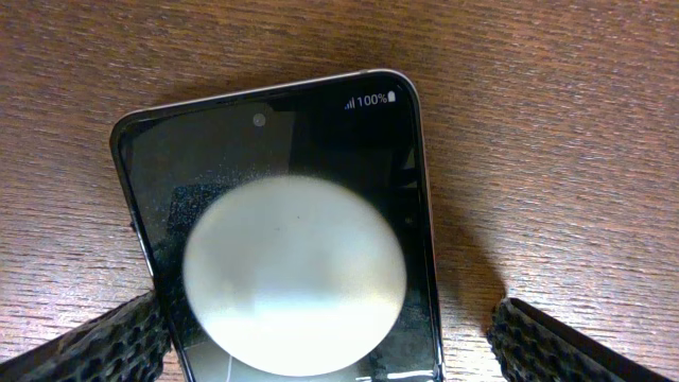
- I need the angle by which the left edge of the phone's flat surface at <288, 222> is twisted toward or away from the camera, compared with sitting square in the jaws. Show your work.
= Normal (right, down, forward): x=-0.01, y=0.17, z=-0.99
Line between the fingertips: x=1.00, y=0.01, z=0.00
Result: 1° away from the camera
